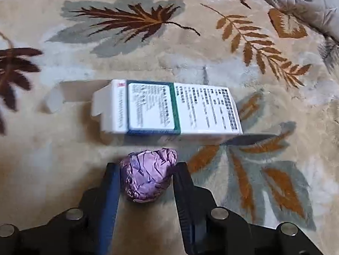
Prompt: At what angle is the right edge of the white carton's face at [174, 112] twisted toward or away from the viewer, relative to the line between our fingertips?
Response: 11° away

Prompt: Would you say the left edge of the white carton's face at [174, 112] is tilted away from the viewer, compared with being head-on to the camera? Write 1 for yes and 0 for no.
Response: 0

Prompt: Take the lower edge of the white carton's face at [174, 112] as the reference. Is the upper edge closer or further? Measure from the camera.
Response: further

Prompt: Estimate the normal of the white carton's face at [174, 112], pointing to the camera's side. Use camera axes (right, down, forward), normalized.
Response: [0.28, -0.42, -0.86]

